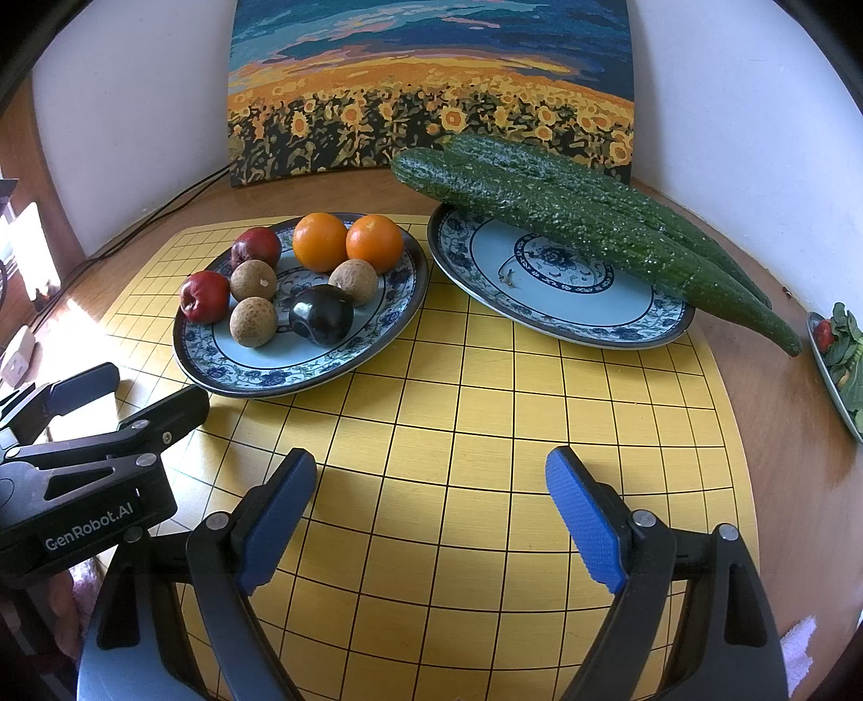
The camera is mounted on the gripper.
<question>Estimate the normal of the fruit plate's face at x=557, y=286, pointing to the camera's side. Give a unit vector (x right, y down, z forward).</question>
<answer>[0.00, -0.65, -0.76]</answer>
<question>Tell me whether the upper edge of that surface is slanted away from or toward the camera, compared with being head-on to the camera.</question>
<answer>away</answer>
